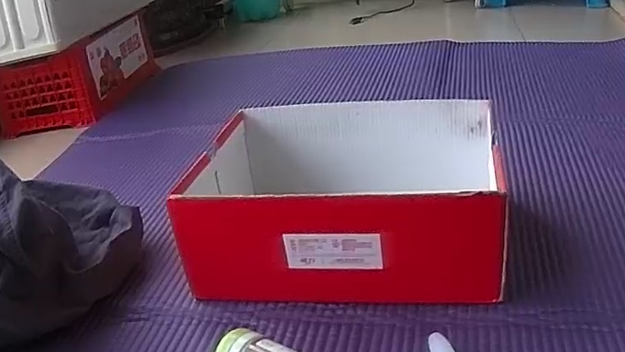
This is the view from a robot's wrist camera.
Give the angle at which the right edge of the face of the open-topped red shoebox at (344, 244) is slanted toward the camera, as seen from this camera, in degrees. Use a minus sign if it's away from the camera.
11
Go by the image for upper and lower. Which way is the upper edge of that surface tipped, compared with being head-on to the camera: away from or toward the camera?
Toward.
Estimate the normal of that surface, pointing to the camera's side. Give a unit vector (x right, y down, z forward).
[-0.20, 0.50, -0.84]
